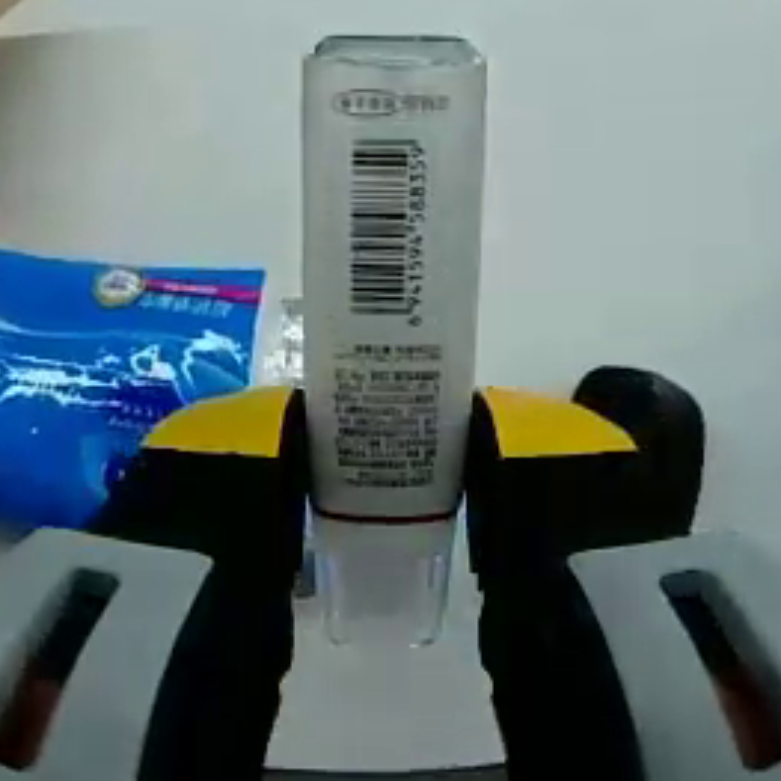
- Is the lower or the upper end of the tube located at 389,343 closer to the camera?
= The upper end
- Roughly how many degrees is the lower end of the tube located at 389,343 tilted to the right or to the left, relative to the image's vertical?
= 2° to the left
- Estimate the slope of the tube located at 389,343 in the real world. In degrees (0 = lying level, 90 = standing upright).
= 45°
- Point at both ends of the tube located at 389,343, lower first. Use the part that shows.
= 376,644 and 397,37
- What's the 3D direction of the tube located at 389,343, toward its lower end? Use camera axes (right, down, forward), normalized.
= (-0.03, 0.86, 0.51)
